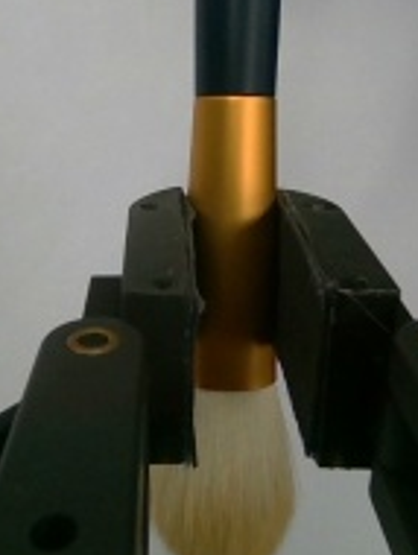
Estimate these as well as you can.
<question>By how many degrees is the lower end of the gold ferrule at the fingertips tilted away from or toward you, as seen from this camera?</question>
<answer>away by 10°</answer>
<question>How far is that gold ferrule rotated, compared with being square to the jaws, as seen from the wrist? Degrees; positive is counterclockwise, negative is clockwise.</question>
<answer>2</answer>
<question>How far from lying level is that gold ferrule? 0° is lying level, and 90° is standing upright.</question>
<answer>31°</answer>
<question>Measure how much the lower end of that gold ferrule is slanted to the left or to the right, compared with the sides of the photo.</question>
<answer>right by 1°</answer>
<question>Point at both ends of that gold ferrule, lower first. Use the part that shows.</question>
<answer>x=239, y=389 and x=233, y=96</answer>
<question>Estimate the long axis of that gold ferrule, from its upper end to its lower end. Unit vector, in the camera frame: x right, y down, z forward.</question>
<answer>x=0.03, y=0.97, z=0.22</answer>
